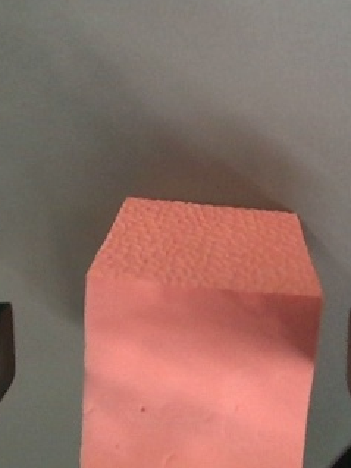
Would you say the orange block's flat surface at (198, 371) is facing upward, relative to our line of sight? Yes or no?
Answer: no
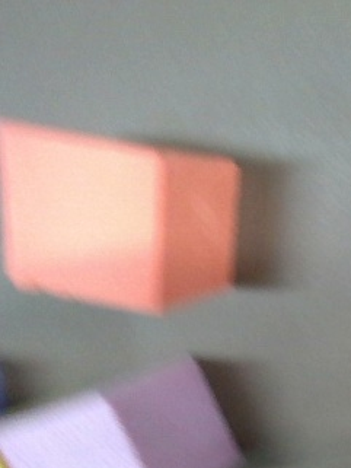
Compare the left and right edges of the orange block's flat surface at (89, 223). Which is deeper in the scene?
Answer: the left edge
